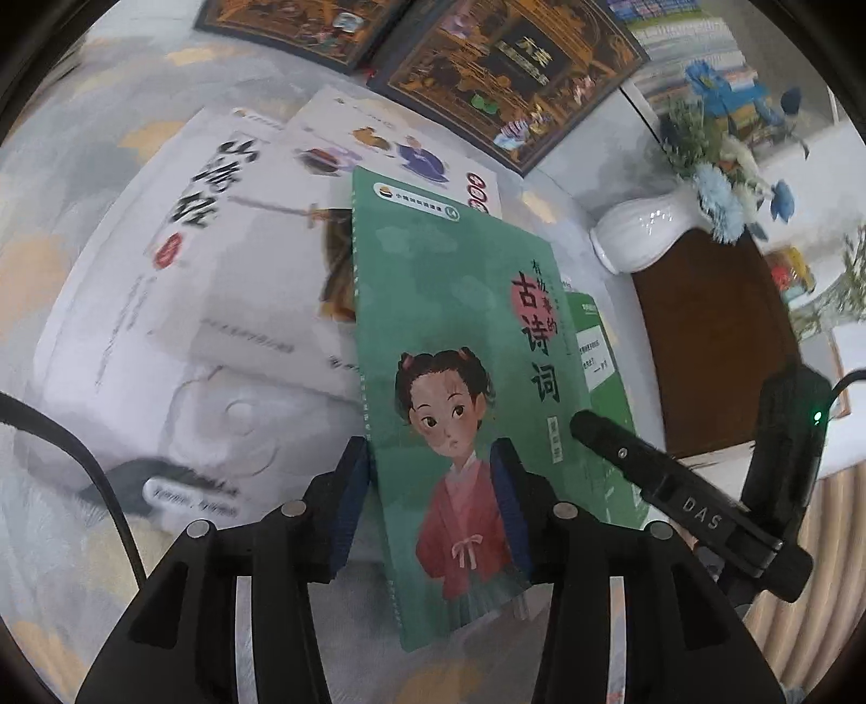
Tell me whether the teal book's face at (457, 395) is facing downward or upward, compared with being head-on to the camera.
up
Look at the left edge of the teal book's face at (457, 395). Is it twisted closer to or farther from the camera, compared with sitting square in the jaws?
closer
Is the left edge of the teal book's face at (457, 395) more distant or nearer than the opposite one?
nearer
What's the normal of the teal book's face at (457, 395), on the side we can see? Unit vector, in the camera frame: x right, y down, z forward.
(0.54, -0.33, -0.78)
